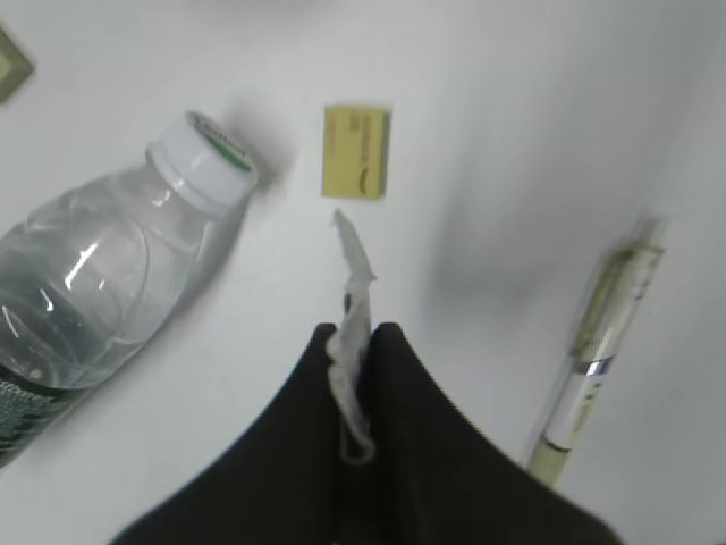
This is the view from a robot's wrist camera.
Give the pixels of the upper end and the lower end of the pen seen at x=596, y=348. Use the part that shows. x=652, y=214 and x=541, y=481
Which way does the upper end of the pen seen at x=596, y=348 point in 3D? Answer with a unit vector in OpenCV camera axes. x=0.27, y=-0.92, z=-0.28
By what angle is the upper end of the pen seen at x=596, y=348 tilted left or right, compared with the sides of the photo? 23° right
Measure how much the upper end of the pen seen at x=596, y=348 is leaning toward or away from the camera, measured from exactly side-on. 16° toward
